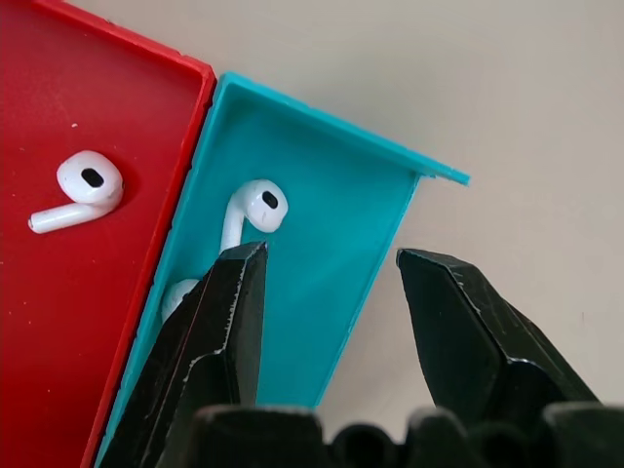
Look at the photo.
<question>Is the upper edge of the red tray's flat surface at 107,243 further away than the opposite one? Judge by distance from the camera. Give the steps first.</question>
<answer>Normal (right, down, forward): (0.14, 0.26, -0.96)
Result: No</answer>
